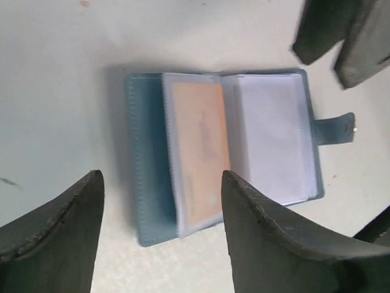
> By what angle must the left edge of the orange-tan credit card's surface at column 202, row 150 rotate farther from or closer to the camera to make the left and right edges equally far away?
Turn it farther from the camera by 54 degrees.
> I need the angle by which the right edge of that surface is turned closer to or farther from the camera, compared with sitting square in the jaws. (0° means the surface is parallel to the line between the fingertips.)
Farther by 48 degrees.
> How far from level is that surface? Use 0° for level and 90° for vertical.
25 degrees.
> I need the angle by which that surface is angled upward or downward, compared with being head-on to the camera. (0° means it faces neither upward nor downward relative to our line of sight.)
Up by 4 degrees.
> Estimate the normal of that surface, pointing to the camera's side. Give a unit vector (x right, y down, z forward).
(0.79, -0.05, -0.61)
